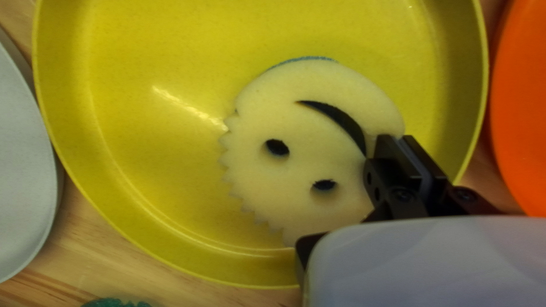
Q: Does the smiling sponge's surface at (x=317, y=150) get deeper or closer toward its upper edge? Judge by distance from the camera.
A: Closer.
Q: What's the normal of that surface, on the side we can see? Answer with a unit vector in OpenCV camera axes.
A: x=-0.21, y=0.45, z=-0.87
